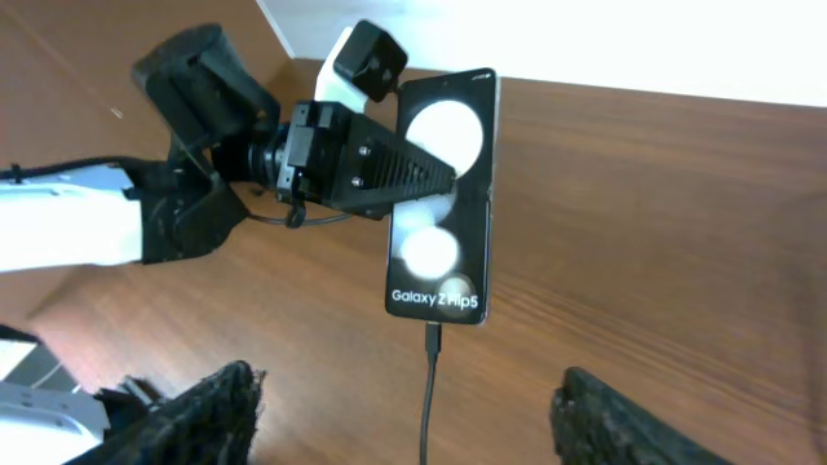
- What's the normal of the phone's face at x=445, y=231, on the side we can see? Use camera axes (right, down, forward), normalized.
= (-0.43, -0.10, -0.90)
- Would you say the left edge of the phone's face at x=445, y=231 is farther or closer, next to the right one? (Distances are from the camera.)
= Farther.
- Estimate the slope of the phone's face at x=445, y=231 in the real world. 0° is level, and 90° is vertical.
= 30°.
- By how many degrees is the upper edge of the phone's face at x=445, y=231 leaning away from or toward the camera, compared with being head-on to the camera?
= 6° away from the camera.
